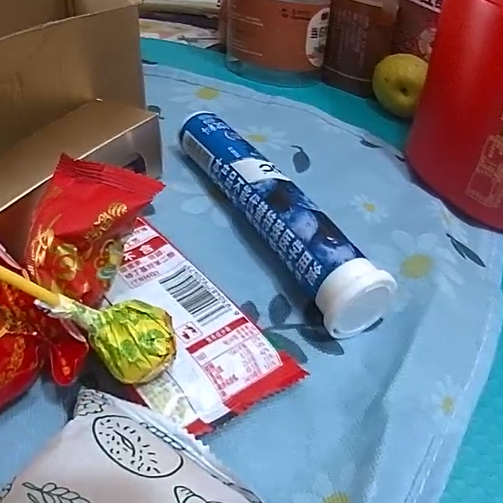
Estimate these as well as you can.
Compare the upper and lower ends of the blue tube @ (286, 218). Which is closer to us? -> lower
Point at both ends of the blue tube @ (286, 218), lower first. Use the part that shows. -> (375, 327) and (186, 120)
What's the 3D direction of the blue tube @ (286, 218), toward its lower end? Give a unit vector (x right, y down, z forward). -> (0.48, 0.62, -0.62)
